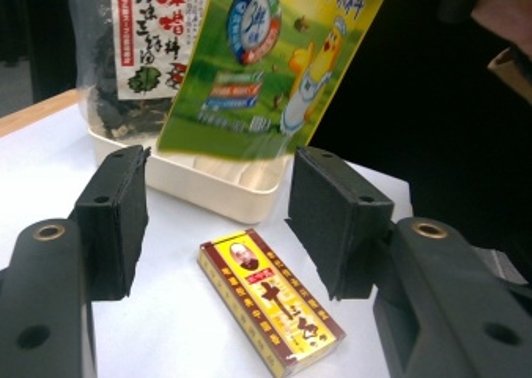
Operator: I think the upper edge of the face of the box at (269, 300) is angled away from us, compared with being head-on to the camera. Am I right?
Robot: Yes.
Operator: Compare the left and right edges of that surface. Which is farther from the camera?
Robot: Right.
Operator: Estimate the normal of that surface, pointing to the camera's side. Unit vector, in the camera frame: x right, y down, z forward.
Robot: [0.24, -0.79, -0.56]
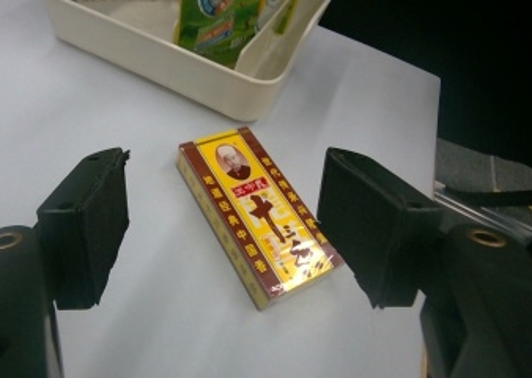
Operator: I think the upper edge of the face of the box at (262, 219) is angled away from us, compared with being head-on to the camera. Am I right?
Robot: Yes.
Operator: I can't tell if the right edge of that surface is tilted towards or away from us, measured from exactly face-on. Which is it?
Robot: Away.
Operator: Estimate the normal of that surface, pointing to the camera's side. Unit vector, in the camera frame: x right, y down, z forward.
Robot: [0.31, -0.57, -0.76]
